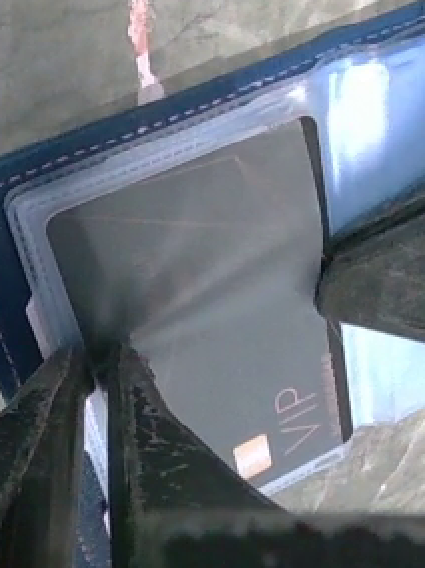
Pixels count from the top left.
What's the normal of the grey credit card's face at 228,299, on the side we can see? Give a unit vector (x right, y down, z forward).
(0.49, 0.42, -0.77)
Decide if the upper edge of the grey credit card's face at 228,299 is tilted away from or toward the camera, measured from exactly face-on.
Toward
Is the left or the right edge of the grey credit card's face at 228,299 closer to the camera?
Left
